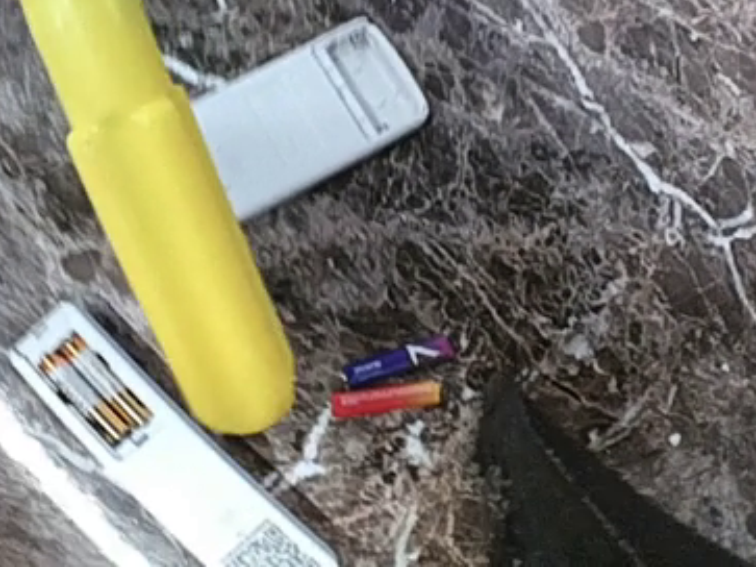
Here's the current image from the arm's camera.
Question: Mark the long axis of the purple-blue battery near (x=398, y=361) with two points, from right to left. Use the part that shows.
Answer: (x=452, y=343) and (x=344, y=378)

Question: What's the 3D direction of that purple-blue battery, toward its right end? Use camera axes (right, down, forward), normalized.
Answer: [0.94, -0.29, 0.17]

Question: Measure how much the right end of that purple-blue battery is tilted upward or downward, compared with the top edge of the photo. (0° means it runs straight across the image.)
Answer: 18° up

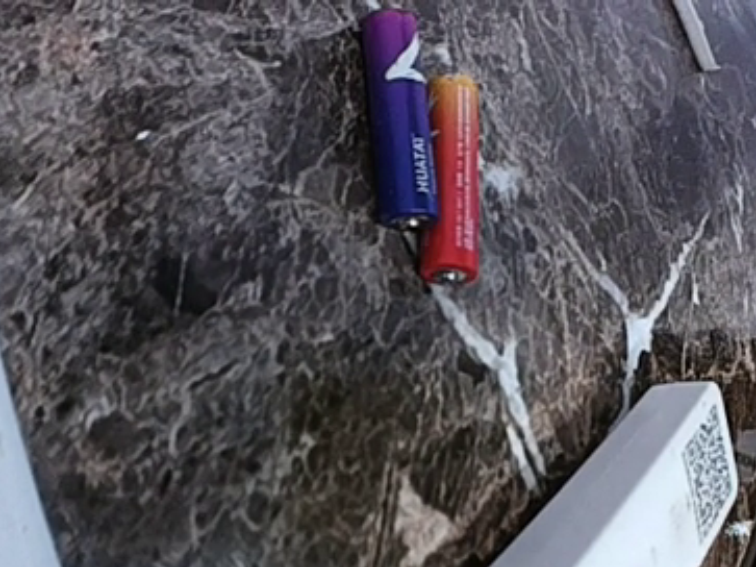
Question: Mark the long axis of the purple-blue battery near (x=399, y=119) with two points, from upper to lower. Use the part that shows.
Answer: (x=390, y=10) and (x=408, y=228)

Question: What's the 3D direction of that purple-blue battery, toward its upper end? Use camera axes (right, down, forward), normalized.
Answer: [-0.05, -0.97, 0.23]

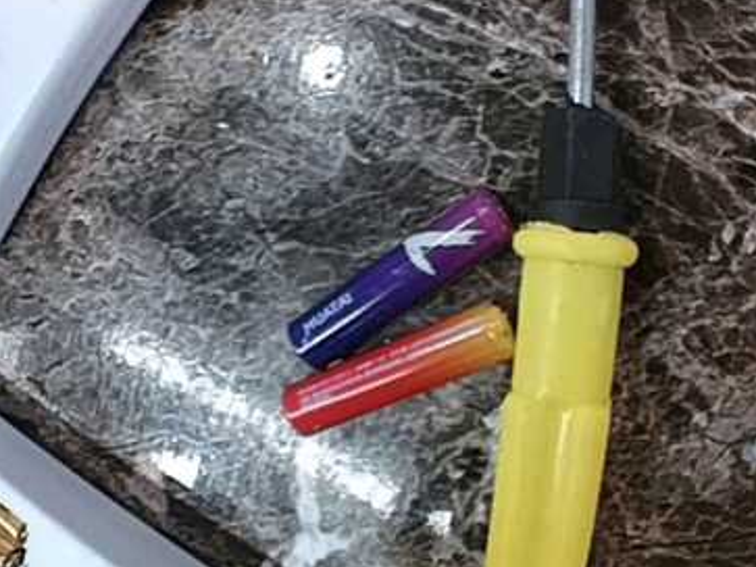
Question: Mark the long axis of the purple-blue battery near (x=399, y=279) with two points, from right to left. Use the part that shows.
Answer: (x=501, y=206) and (x=298, y=354)

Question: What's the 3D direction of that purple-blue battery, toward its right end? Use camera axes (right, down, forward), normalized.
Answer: [0.77, -0.57, -0.29]

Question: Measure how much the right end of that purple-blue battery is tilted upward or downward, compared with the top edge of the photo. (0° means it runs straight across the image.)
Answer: 36° up

